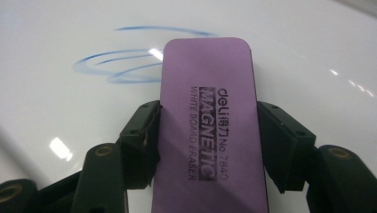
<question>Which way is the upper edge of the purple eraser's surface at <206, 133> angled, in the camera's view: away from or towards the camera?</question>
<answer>Away from the camera.</answer>
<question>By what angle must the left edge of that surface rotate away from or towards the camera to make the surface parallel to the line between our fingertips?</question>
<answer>Turn it 3 deg towards the camera.</answer>
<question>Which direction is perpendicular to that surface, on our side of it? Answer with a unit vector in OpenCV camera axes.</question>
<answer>[-0.05, -0.30, -0.95]</answer>
